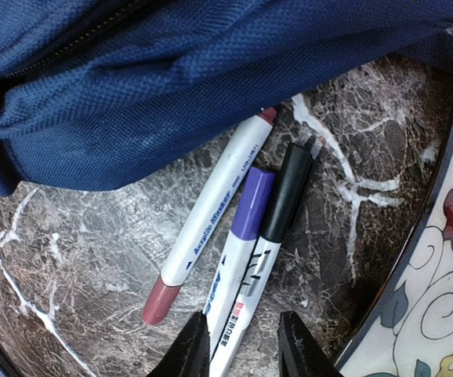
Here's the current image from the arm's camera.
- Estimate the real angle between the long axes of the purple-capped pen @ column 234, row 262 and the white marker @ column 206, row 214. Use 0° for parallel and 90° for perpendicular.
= 13 deg
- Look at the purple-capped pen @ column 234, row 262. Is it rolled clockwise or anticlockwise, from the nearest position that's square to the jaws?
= clockwise
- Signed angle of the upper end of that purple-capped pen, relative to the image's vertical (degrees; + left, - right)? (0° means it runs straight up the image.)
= -18
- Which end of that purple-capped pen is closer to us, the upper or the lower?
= upper
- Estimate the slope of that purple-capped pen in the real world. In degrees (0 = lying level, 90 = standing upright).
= 0 deg
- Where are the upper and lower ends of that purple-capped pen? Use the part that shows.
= column 264, row 170 and column 203, row 353
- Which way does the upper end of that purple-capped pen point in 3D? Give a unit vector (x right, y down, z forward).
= x=0.29, y=-0.94, z=-0.17
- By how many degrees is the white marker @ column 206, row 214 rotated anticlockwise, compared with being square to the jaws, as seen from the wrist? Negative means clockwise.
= -31
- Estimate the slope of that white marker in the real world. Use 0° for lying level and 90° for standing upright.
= 1 deg
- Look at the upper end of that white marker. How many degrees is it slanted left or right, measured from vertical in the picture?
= 29 deg right
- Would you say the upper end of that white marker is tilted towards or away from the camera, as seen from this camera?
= towards
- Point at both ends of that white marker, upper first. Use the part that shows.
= column 268, row 106 and column 147, row 323
